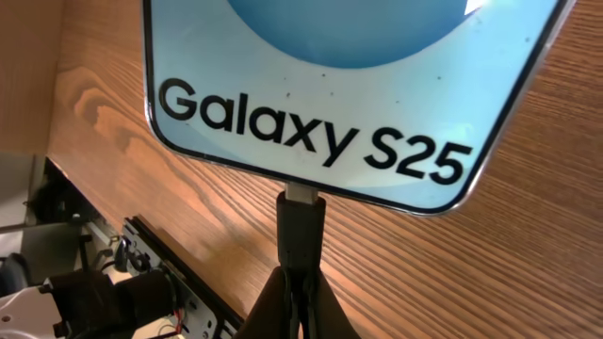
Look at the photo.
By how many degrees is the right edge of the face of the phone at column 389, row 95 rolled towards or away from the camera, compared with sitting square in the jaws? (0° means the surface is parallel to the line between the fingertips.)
Towards the camera by 13°
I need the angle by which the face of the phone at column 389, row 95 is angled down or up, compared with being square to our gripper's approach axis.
0°
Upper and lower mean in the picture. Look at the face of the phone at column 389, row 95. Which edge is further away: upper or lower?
The lower edge
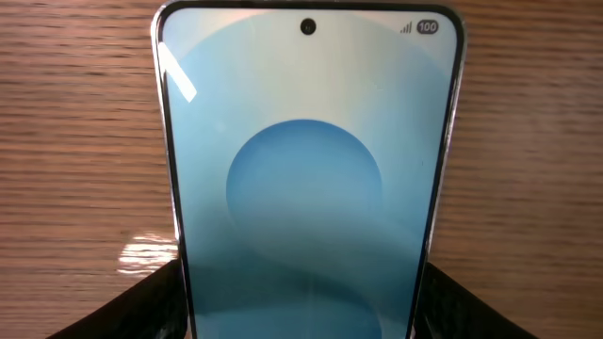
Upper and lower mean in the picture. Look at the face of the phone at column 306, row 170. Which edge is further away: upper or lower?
The lower edge
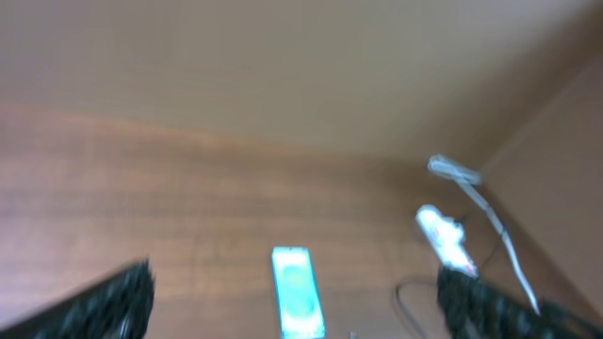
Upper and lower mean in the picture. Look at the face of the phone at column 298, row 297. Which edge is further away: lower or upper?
The upper edge
